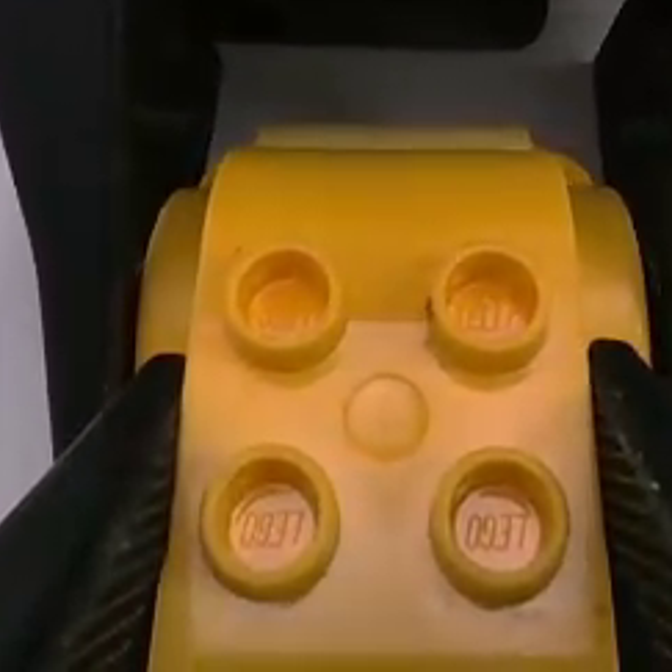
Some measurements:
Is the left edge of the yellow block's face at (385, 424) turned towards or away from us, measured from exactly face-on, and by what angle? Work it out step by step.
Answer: Normal (right, down, forward): (-0.01, -0.29, -0.96)
Result: towards by 2°
